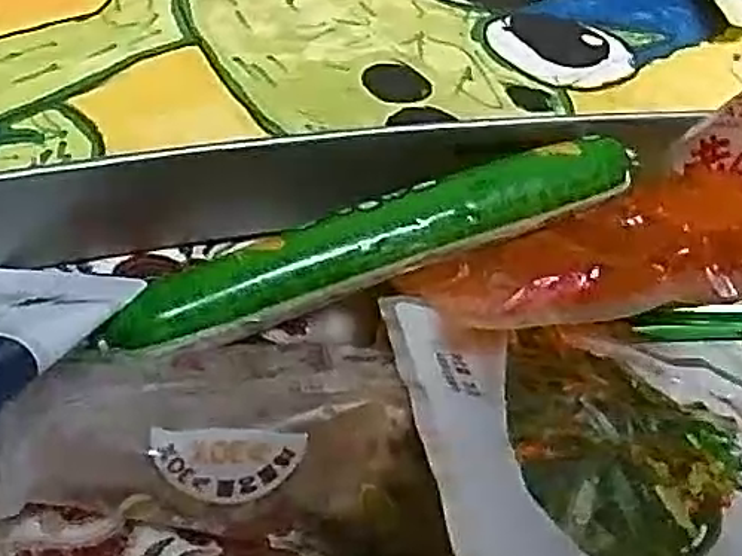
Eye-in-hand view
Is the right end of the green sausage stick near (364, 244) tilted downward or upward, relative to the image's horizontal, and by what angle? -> up by 20 degrees
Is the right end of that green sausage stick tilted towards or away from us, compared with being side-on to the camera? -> away
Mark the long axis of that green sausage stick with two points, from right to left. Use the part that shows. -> (631, 154) and (98, 345)
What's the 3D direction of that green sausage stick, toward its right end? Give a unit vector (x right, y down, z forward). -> x=0.87, y=-0.33, z=0.37
